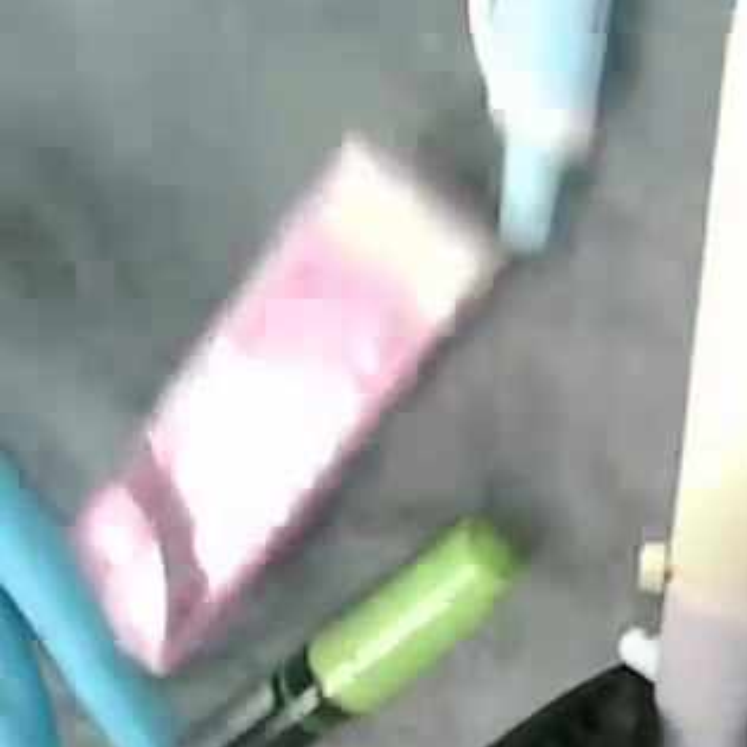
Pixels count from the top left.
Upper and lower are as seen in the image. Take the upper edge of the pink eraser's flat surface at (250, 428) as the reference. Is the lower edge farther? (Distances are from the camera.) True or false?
True.
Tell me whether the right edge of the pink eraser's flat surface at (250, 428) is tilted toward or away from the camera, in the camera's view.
Toward.
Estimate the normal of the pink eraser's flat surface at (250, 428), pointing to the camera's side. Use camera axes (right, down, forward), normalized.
x=-0.31, y=0.19, z=-0.93
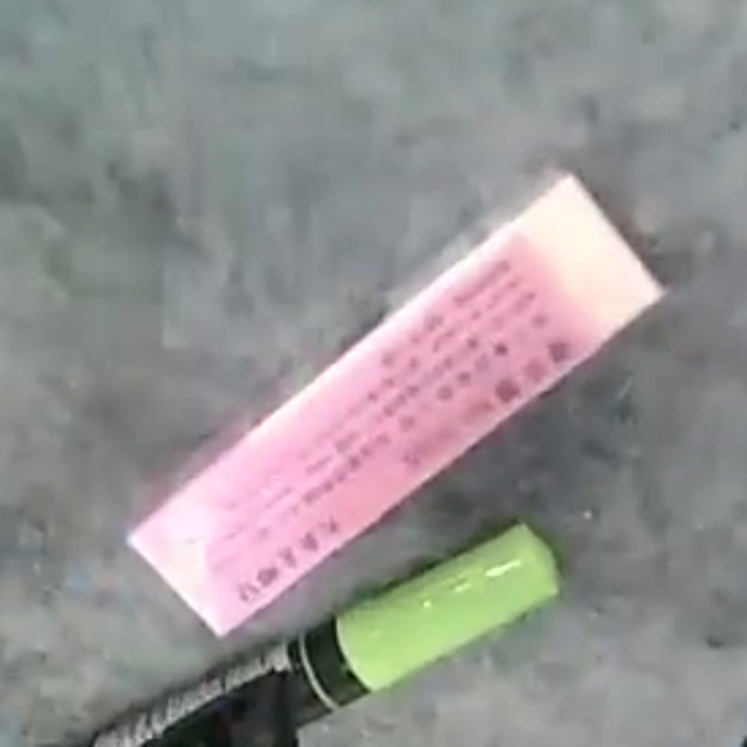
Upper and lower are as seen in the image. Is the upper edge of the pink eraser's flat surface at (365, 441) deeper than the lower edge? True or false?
False.
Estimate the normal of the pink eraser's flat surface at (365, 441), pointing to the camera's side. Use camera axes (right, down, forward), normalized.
x=-0.11, y=0.20, z=-0.97
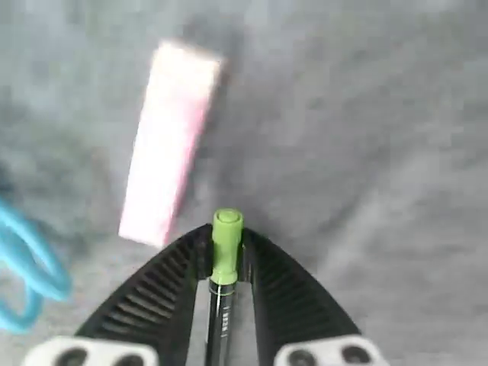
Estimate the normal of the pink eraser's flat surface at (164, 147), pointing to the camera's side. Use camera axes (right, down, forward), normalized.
x=-0.05, y=0.44, z=-0.90
